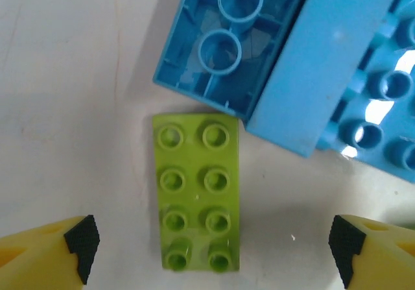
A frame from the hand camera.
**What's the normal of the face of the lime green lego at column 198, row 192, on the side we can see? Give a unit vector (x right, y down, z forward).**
x=-0.09, y=0.20, z=-0.98

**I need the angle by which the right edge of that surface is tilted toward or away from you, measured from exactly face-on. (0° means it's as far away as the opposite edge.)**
toward by 8 degrees

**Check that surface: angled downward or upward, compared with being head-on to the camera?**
down

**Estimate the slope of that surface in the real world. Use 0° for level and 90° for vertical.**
0 degrees

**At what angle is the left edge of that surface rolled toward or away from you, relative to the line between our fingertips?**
away by 4 degrees

